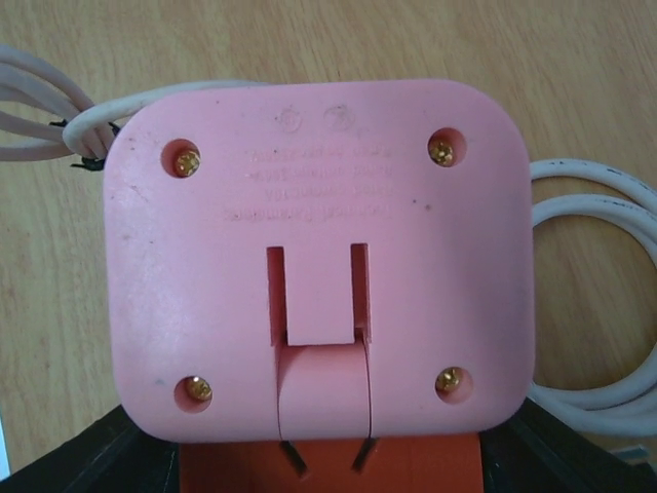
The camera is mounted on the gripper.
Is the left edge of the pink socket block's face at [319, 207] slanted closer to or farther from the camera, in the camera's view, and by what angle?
2° farther from the camera
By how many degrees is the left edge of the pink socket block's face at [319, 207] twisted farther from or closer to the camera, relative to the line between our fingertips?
0°
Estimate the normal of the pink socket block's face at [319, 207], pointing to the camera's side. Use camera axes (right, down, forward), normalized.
x=-0.01, y=-0.01, z=-1.00
